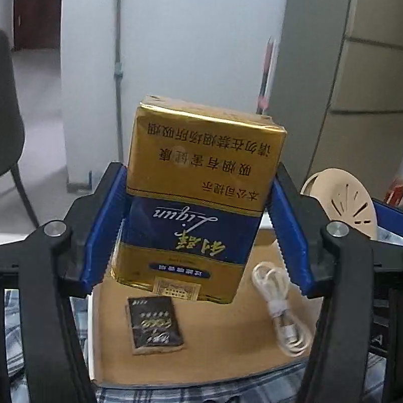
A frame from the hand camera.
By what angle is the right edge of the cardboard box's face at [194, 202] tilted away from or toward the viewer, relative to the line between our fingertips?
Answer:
2 degrees toward.
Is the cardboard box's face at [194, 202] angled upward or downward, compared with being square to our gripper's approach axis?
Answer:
Up.
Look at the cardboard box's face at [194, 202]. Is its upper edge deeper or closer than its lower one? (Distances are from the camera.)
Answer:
Closer.
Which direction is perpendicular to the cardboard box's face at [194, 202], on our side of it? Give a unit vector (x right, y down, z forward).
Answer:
(-0.01, 0.47, -0.88)
